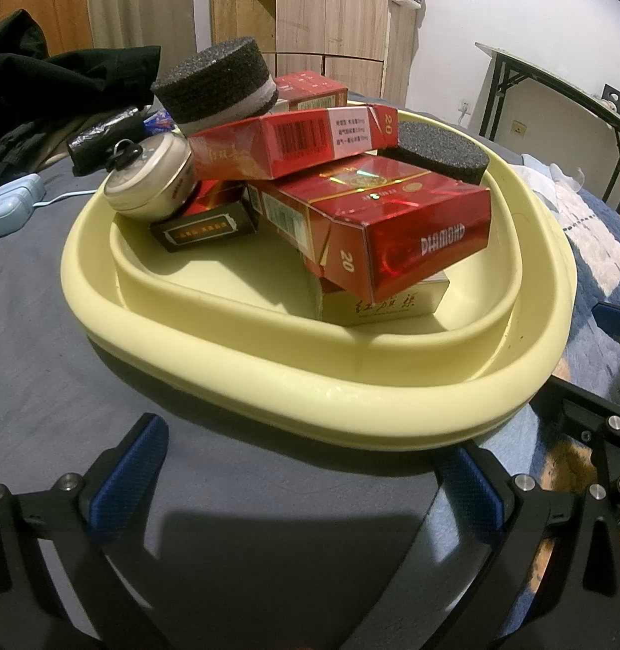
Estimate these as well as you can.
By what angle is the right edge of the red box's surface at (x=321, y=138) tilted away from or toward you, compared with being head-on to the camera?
48° away

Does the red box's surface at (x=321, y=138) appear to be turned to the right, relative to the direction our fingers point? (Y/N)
Y

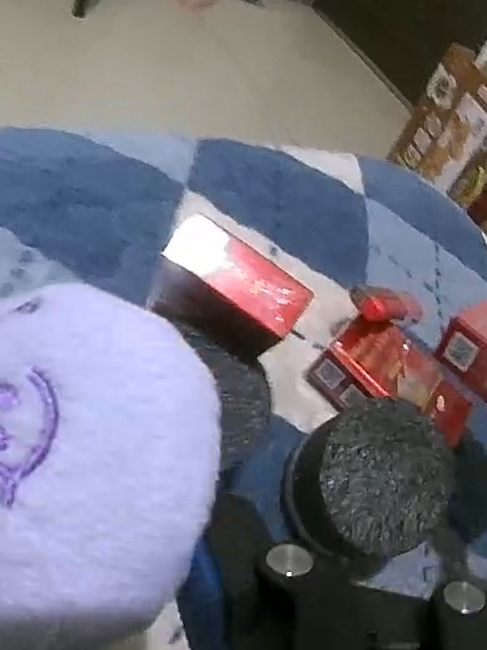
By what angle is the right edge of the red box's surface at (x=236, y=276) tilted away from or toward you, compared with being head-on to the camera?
17° away

